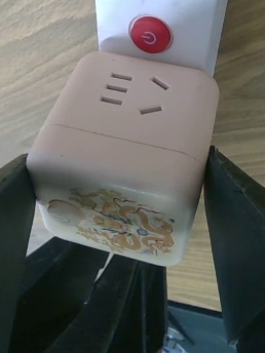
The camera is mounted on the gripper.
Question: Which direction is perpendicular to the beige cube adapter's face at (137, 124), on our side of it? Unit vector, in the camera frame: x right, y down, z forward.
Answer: (-0.02, -0.52, -0.85)

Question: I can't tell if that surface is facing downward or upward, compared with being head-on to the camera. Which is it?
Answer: up

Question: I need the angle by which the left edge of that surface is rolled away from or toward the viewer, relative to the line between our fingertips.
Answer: 0 degrees

